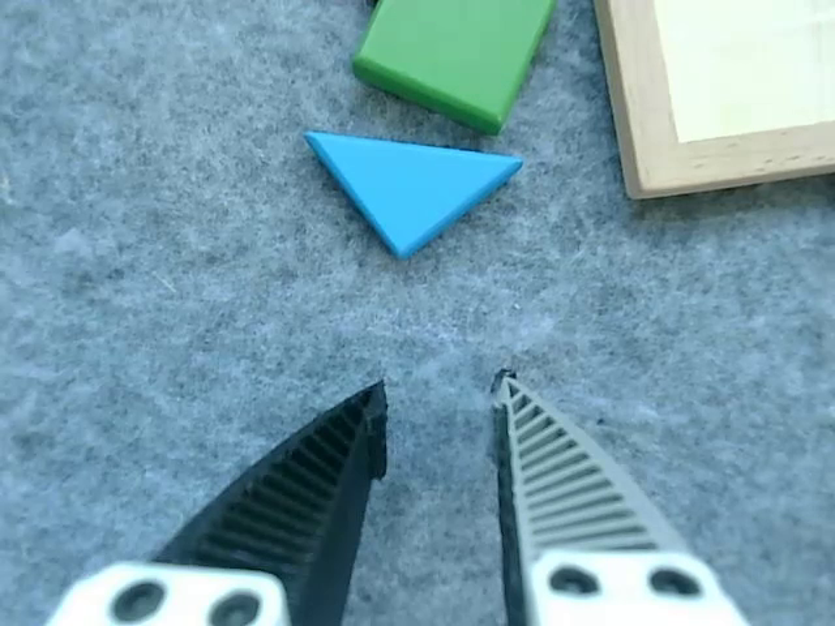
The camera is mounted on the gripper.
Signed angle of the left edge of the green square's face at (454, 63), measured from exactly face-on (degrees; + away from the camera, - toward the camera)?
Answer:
-4
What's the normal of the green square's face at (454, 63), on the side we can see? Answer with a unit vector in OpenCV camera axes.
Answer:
[0.00, -0.04, -1.00]
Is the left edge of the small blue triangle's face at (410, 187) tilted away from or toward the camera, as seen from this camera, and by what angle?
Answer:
Toward the camera by 1°
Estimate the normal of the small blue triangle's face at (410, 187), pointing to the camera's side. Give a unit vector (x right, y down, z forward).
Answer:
[0.02, -0.06, -1.00]
